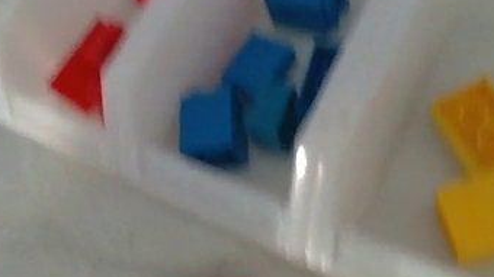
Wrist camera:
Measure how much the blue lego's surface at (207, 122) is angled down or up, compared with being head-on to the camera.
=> up by 29°
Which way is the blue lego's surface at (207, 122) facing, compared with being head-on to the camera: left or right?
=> left
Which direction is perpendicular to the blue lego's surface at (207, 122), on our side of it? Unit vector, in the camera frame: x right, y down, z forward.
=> [-0.31, -0.43, -0.84]
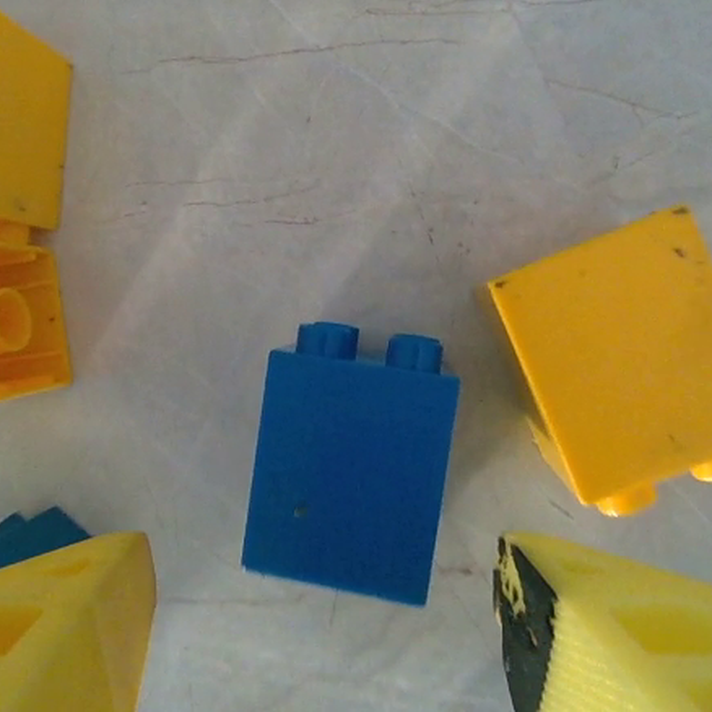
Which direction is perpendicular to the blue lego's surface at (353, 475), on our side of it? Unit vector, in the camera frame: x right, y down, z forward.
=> [-0.09, 0.06, -0.99]
